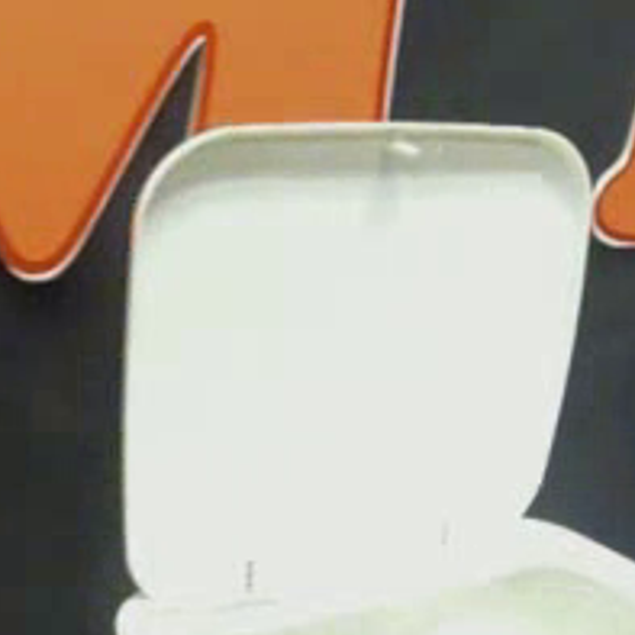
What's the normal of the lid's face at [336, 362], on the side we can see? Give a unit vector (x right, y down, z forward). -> (0.51, 0.25, -0.82)
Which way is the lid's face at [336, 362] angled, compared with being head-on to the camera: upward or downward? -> Down
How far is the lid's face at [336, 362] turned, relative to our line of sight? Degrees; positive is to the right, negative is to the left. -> 33
